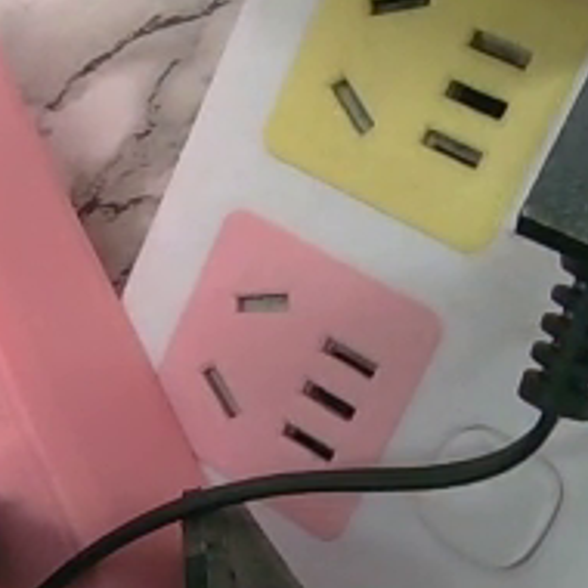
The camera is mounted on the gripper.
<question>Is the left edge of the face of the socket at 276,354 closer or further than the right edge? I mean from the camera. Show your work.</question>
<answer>Normal (right, down, forward): [-0.40, 0.04, -0.92]
Result: Further.</answer>
